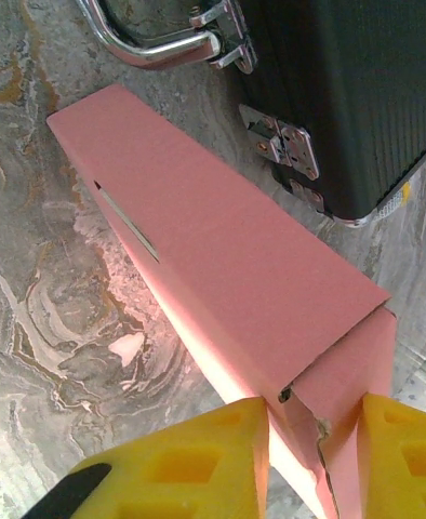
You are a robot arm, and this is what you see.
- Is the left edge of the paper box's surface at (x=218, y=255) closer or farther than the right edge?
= farther
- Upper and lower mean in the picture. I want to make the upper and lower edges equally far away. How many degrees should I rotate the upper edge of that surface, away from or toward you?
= turn it 39 degrees toward me
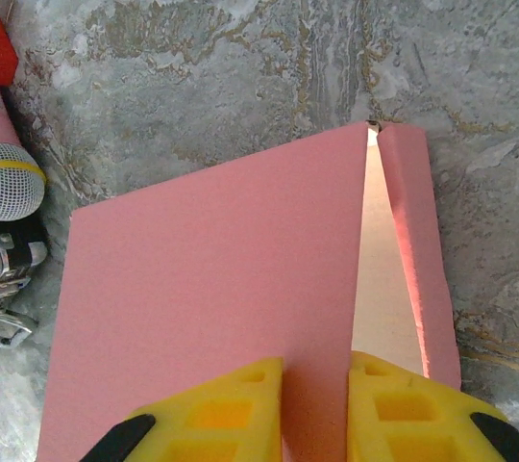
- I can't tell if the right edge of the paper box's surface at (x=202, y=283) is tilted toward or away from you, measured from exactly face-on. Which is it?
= toward
